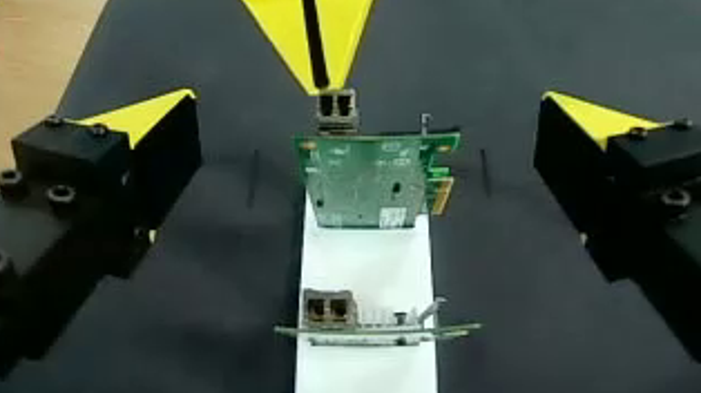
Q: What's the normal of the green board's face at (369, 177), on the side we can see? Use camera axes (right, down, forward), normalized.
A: [-0.02, 0.94, -0.34]
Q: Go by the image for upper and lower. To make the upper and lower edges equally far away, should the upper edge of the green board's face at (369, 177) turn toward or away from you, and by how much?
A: turn it 68 degrees away from me
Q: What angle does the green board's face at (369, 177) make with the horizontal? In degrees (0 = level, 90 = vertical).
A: 90 degrees
